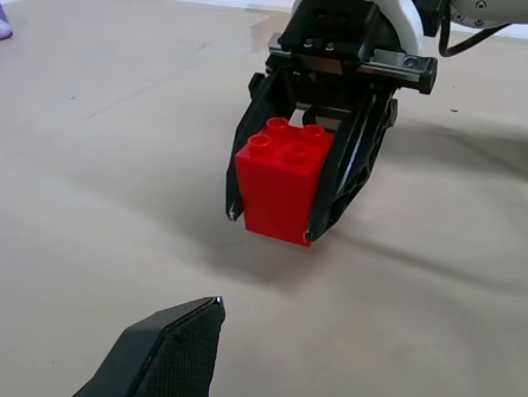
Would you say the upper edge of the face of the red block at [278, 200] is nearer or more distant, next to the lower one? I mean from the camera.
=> Nearer.
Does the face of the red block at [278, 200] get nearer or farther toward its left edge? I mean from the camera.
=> Farther.
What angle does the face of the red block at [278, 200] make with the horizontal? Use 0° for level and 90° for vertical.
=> 80°.
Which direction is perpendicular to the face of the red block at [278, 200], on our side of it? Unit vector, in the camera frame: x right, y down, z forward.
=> x=-0.44, y=0.62, z=-0.65
